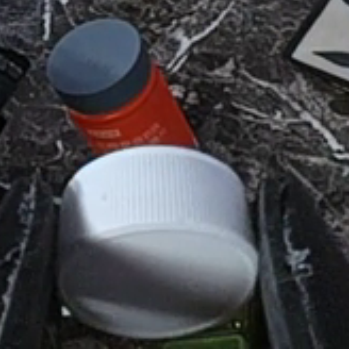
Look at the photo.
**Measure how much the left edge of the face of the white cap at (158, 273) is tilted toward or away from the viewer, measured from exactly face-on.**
Toward the viewer by 3 degrees.

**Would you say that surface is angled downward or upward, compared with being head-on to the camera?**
Downward.

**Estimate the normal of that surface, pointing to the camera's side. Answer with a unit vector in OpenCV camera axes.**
[0.05, 0.65, -0.76]

